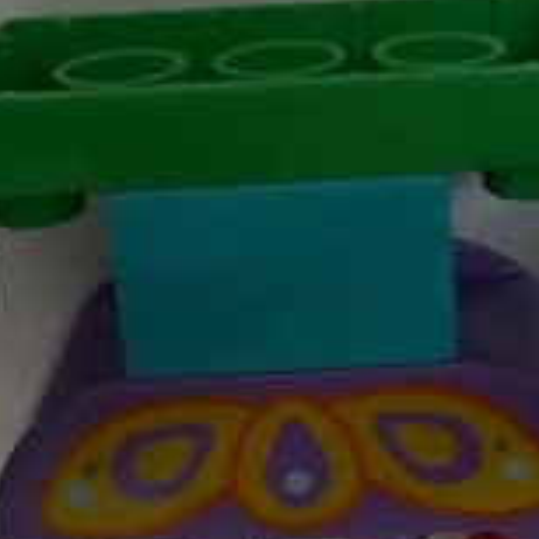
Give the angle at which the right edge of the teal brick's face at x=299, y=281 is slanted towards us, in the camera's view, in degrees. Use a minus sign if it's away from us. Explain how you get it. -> Normal (right, down, forward): (0.00, 0.45, -0.89)
Result: -2
